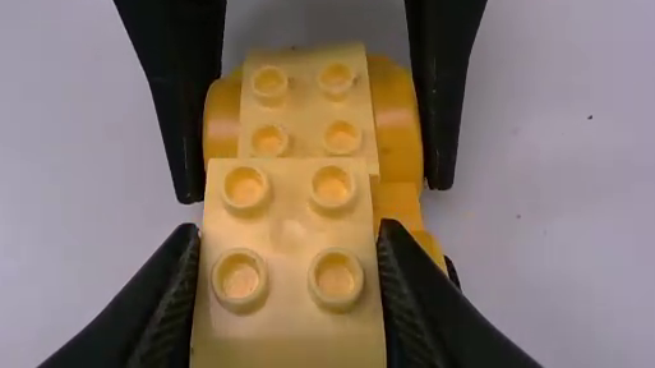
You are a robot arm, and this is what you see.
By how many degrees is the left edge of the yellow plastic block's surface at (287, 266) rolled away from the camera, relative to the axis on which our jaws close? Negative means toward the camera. 4
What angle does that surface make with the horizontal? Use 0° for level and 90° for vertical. 3°
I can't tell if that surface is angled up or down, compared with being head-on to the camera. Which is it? up
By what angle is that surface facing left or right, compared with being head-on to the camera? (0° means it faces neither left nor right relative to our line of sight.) 5° left
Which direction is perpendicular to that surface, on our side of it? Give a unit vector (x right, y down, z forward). x=-0.01, y=-0.41, z=-0.91
